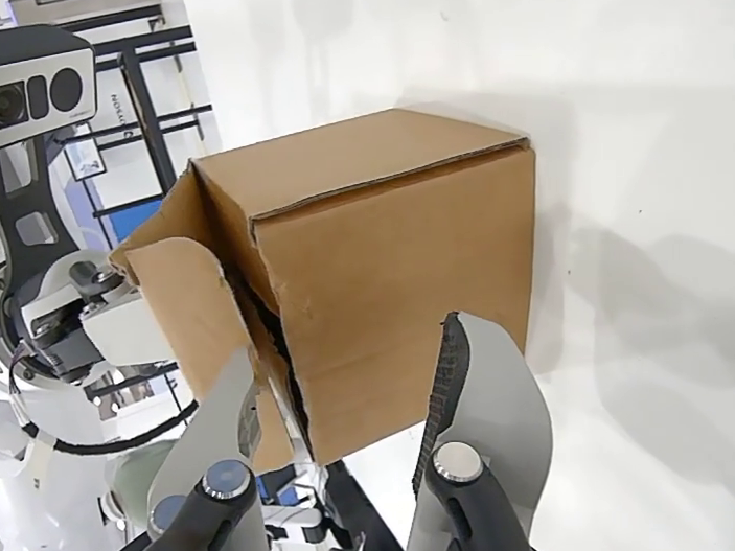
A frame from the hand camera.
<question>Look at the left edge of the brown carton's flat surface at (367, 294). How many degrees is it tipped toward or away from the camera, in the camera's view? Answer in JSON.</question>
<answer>{"direction": "toward", "degrees": 24}</answer>
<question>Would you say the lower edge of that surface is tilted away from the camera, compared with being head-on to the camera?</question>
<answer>yes</answer>
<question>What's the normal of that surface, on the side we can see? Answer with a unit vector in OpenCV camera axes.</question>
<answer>[0.38, 0.35, -0.86]</answer>
